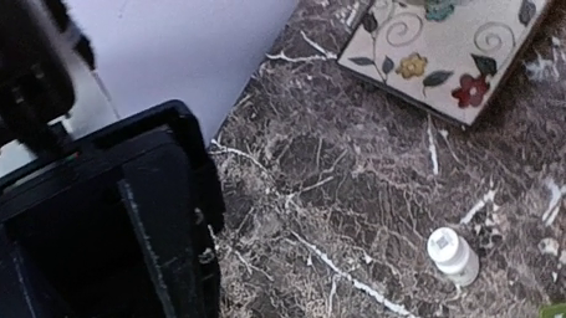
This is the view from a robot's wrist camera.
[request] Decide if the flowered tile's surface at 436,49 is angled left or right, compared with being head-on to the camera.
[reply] Left
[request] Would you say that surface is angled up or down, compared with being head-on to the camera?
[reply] Up
